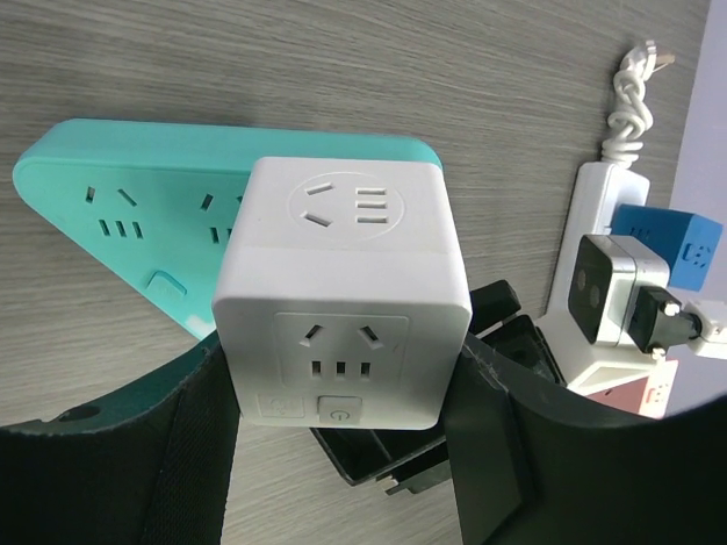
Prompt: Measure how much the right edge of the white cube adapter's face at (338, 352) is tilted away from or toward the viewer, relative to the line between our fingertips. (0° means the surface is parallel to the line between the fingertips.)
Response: toward the viewer by 1°

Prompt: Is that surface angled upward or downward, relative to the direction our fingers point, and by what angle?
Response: upward by 9°

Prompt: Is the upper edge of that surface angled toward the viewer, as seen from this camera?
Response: yep

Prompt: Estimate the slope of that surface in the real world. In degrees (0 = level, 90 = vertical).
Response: 43°

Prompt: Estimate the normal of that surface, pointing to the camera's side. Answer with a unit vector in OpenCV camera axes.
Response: [0.01, 0.66, -0.75]

